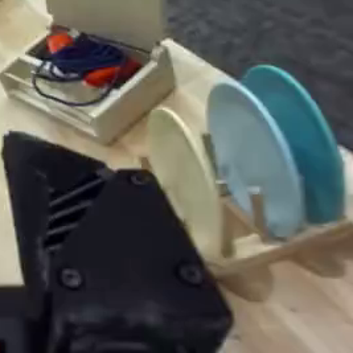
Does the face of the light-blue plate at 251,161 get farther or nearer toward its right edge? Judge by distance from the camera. Nearer.
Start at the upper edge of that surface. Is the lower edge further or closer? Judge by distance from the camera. Further.
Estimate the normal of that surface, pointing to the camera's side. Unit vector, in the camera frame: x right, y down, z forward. (-0.91, 0.25, -0.32)
